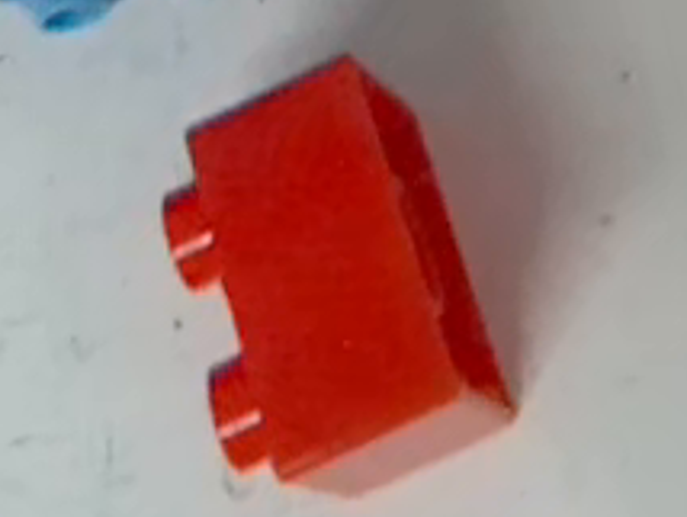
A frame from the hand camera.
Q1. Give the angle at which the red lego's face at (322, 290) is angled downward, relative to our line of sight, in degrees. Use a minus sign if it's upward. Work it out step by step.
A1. Normal (right, down, forward): (-0.24, -0.08, -0.97)
Result: -4

